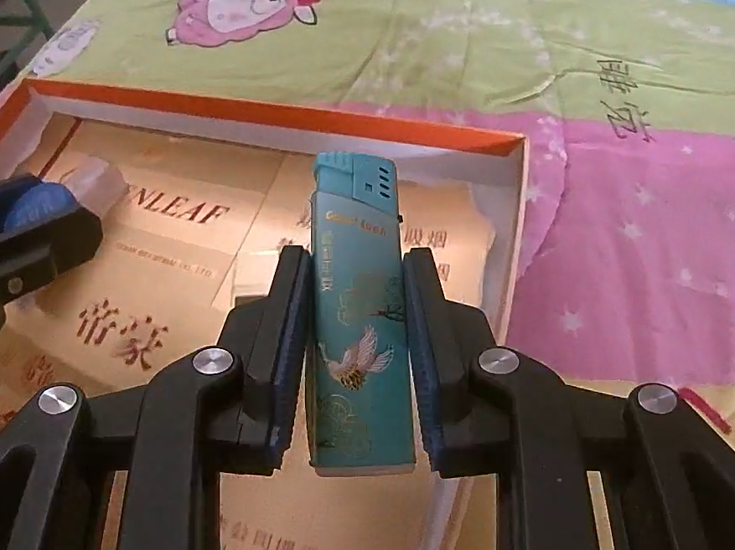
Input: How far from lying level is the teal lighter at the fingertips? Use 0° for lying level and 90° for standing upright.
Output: 8°
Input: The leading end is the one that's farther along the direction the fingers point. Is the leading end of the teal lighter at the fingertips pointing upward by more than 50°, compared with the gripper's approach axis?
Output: no
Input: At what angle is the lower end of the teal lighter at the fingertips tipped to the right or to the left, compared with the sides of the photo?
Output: 3° right
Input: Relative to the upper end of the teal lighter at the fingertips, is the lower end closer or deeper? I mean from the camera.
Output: closer
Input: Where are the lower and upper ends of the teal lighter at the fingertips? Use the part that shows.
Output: (369, 475) and (352, 151)
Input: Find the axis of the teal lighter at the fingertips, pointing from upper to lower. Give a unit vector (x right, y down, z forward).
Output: [0.06, 0.95, -0.32]
